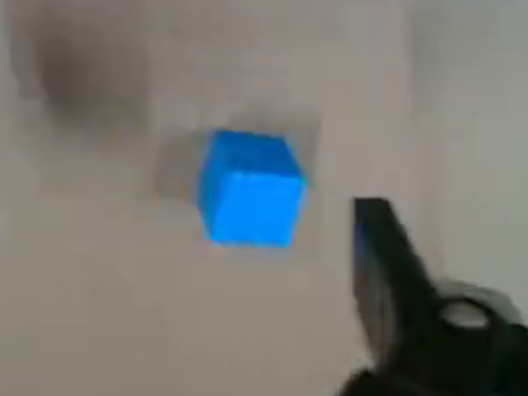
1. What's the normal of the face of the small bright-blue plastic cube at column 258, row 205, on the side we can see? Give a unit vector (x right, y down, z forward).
[0.17, 0.60, -0.78]
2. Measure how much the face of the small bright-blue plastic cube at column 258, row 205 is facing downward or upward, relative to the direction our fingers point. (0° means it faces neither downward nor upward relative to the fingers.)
downward by 12 deg
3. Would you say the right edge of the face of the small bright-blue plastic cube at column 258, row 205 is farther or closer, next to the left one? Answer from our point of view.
farther
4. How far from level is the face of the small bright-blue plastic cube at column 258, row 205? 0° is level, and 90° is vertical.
3 deg
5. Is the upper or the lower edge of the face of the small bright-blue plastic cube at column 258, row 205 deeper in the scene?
the lower edge
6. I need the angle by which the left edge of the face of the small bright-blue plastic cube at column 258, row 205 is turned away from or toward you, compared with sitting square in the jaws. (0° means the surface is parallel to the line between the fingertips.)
toward me by 6 deg
